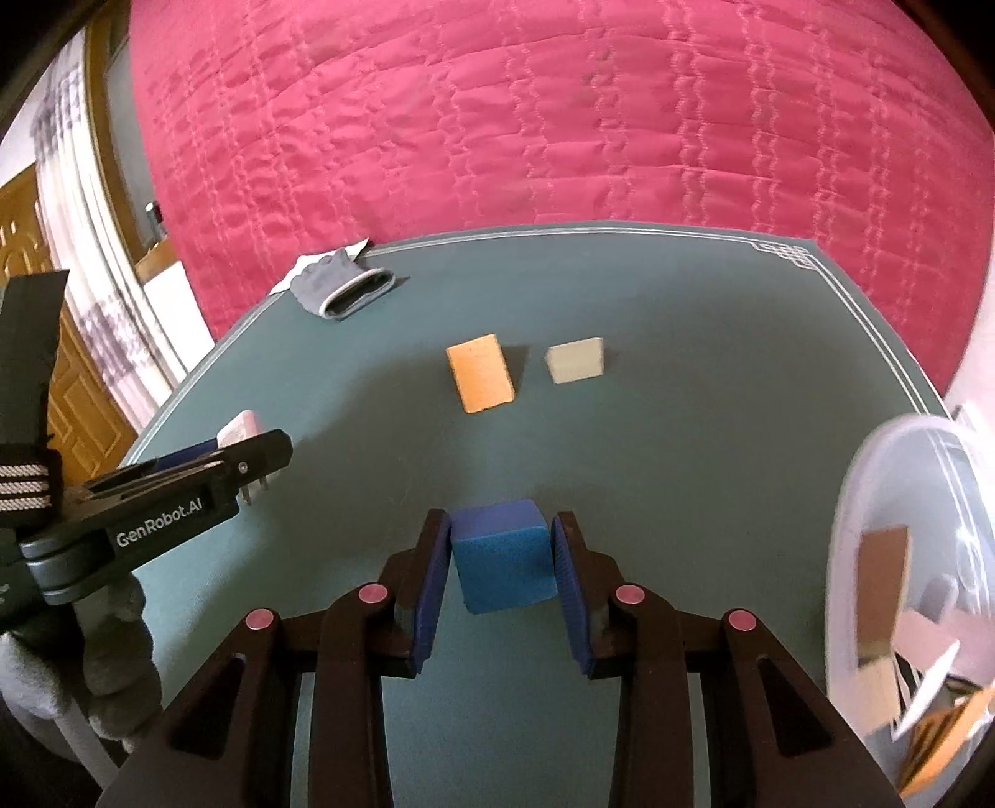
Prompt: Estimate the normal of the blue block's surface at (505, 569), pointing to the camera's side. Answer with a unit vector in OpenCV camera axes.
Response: x=0.14, y=0.08, z=-0.99

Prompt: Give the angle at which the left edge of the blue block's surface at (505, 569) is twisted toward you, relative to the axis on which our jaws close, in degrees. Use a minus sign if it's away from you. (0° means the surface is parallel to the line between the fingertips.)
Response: 8

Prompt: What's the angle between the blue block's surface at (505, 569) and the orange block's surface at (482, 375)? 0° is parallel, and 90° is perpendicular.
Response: 8 degrees

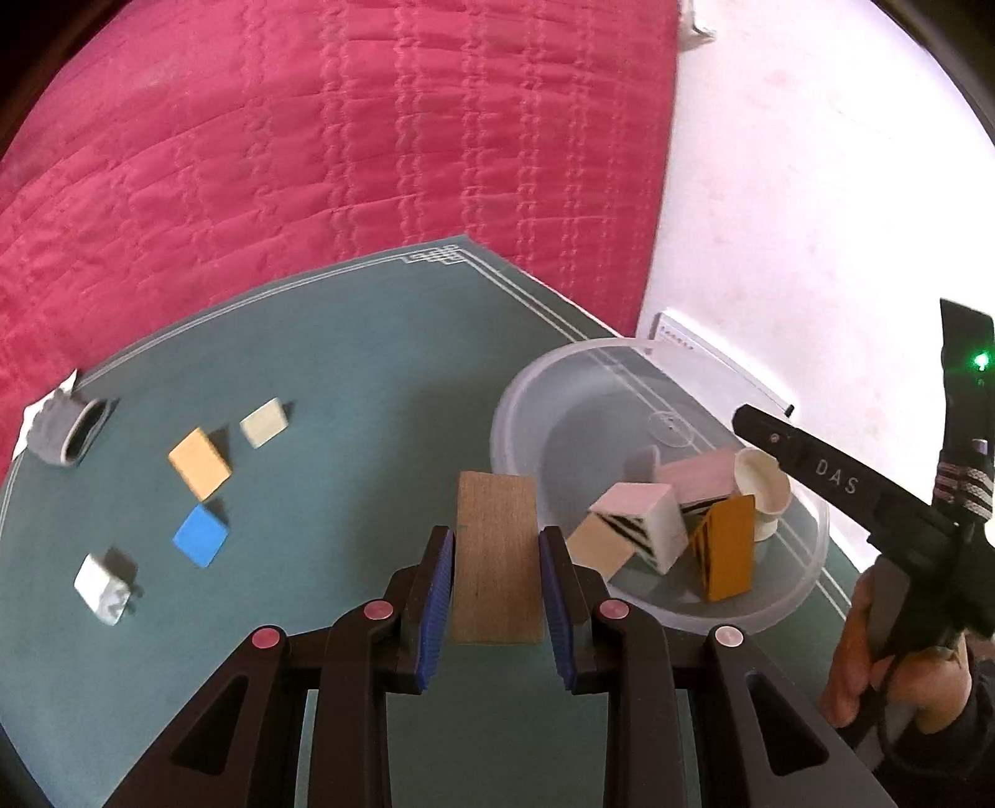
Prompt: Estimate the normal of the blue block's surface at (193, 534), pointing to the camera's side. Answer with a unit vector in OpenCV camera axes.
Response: x=0.73, y=-0.27, z=-0.62

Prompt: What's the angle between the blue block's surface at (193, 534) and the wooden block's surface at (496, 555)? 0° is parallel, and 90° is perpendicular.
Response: 44 degrees

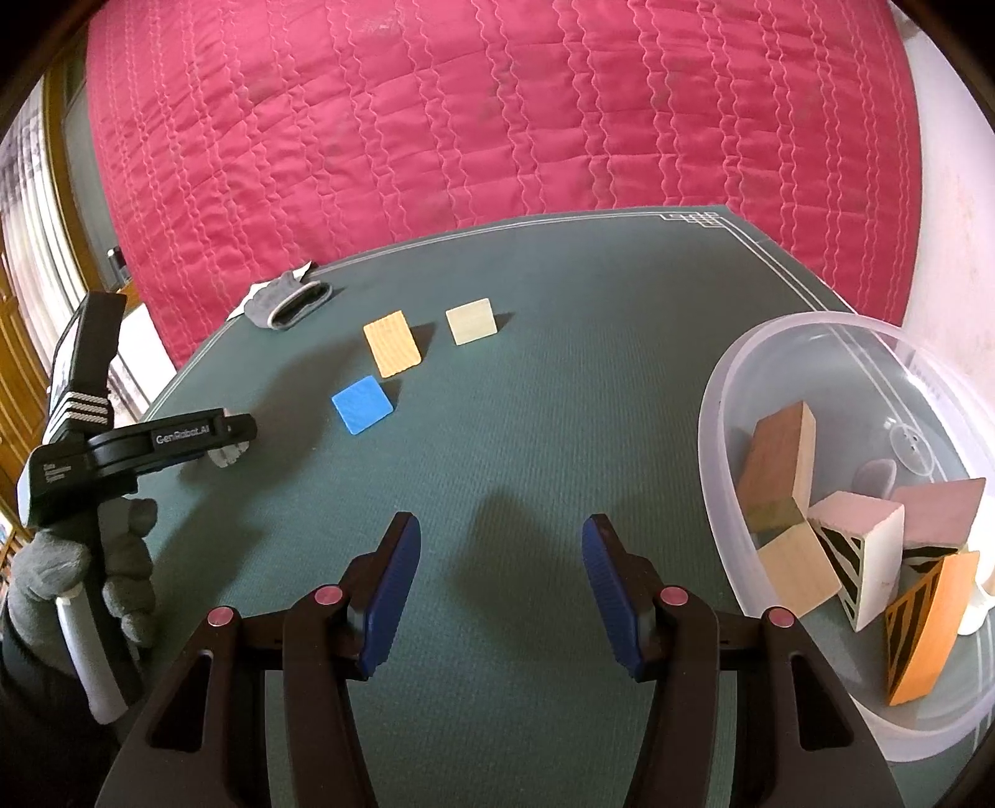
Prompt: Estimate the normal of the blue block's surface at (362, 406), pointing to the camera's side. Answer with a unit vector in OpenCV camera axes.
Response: x=0.27, y=-0.11, z=-0.96

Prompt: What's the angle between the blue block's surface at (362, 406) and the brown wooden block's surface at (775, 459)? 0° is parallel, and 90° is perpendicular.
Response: 84 degrees

